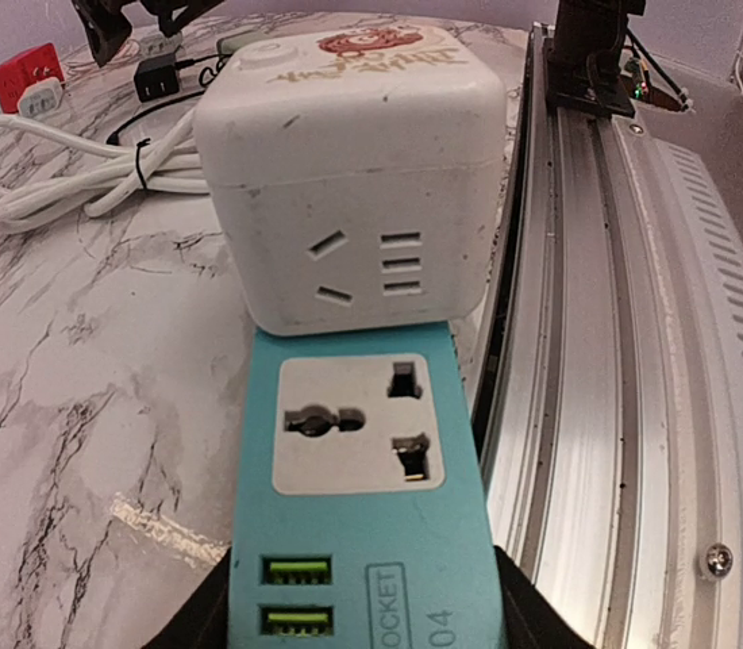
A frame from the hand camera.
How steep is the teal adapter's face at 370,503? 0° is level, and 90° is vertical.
3°.
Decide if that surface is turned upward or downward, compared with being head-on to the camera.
Up.
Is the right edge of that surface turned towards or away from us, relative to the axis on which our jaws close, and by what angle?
Towards by 1°.
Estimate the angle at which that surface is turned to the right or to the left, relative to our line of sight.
Left by 1°.
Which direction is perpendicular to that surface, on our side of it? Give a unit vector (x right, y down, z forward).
x=-0.02, y=-0.68, z=-0.73
